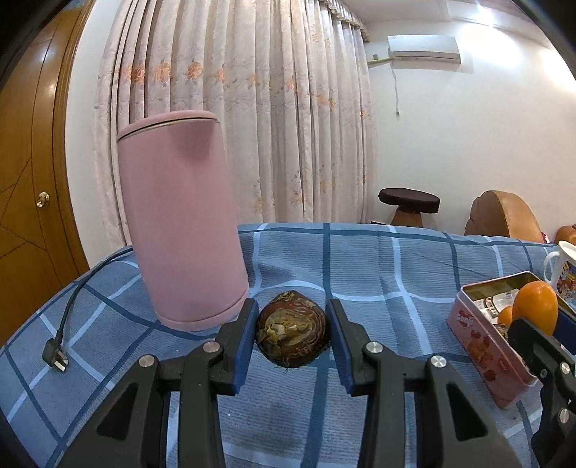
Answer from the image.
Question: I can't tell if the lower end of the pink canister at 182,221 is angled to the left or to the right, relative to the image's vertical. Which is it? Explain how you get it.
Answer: Ends: lower 214,327; upper 166,112
Result: Right.

